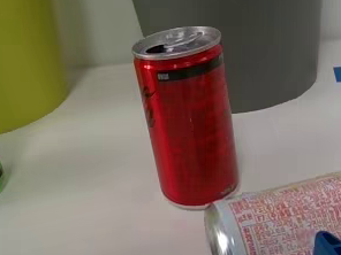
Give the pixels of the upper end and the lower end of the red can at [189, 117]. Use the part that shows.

[174, 28] and [204, 207]

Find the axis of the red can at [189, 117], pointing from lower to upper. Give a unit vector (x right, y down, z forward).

(-0.17, -0.88, -0.44)

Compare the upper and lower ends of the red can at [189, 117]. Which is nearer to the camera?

the upper end

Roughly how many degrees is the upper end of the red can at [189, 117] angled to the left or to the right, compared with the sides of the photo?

to the left by 10°

